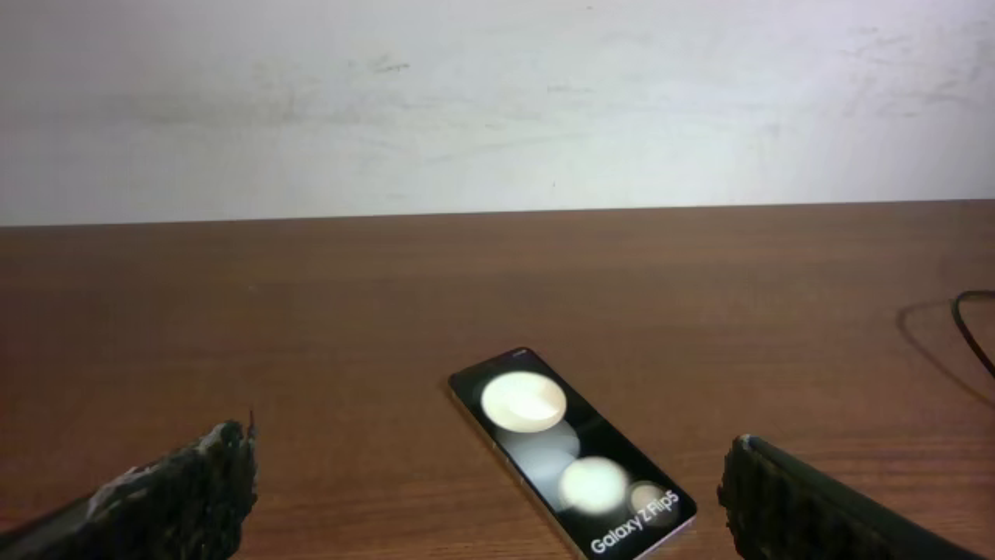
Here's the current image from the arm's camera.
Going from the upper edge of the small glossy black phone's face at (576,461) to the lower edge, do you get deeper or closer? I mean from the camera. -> closer
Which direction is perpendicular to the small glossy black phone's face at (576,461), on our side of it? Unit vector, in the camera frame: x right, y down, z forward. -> (0.01, -0.86, -0.50)
